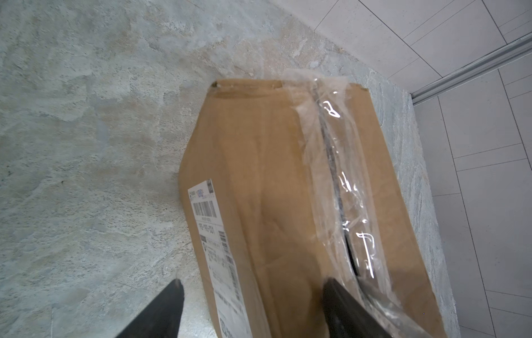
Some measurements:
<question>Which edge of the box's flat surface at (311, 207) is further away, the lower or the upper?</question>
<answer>The upper edge</answer>
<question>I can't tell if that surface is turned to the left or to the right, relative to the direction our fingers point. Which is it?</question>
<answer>To the right</answer>
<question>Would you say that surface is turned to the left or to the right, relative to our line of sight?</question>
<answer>To the right</answer>
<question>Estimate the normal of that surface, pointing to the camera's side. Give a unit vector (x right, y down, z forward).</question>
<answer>[0.45, -0.26, -0.85]</answer>
